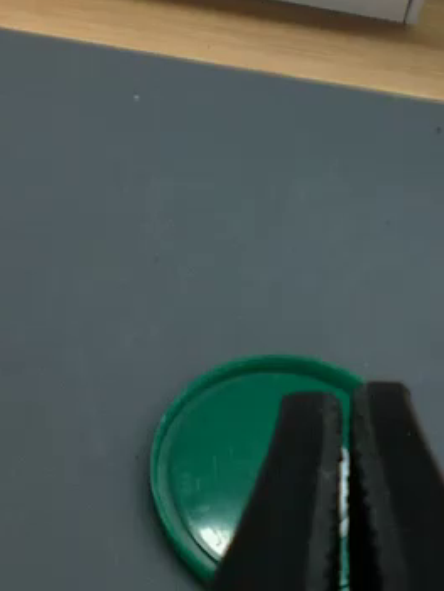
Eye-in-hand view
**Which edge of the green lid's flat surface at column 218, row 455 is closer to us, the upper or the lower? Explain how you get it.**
Normal (right, down, forward): x=0.10, y=-0.67, z=-0.73
Result: The lower edge

